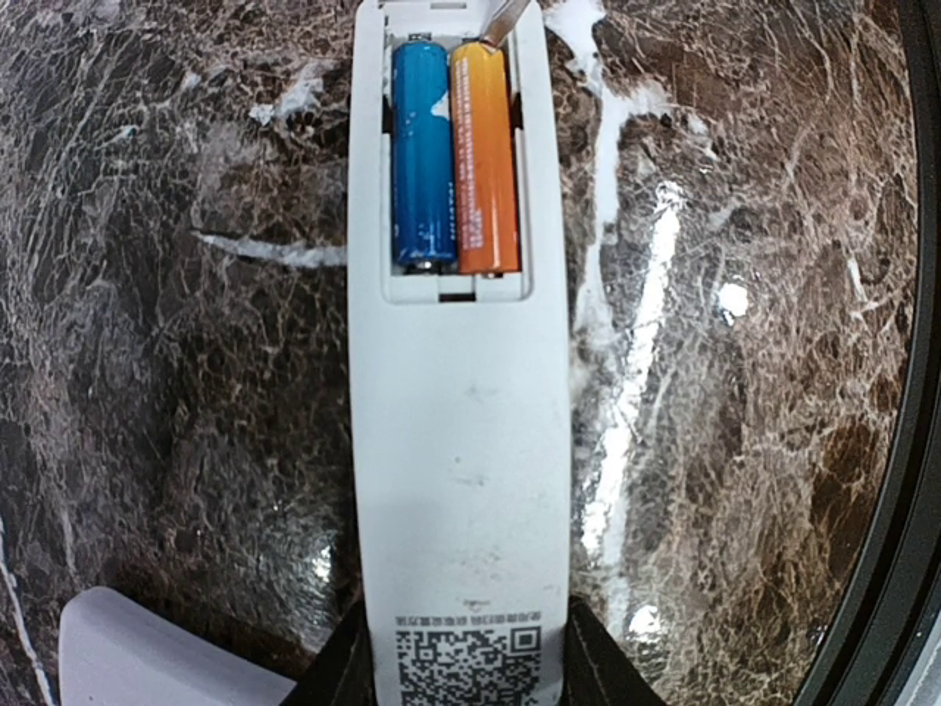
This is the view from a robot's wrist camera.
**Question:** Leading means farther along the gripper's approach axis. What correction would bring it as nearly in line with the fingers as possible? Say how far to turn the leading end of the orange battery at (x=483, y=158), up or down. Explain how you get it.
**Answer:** Ends: upper (x=477, y=42); lower (x=487, y=274)
Axis, lower to upper (right, down, forward): [-0.03, -1.00, 0.01]
Fingers: [-0.02, -0.40, 0.92]
Result: Turn it down by 66°

